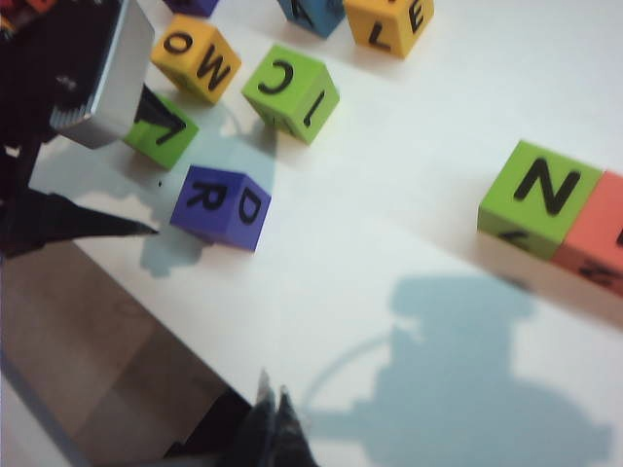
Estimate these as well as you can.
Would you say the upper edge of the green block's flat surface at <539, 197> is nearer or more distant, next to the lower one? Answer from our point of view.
More distant
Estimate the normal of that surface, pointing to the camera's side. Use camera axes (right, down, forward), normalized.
x=-0.32, y=-0.30, z=-0.90
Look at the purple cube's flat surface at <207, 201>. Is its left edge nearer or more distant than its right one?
More distant
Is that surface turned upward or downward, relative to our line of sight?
Upward
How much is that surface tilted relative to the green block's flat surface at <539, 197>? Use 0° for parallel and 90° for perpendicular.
1°
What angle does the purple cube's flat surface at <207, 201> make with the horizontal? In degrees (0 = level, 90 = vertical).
1°
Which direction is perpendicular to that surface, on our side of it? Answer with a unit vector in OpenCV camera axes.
x=-0.30, y=-0.29, z=-0.91
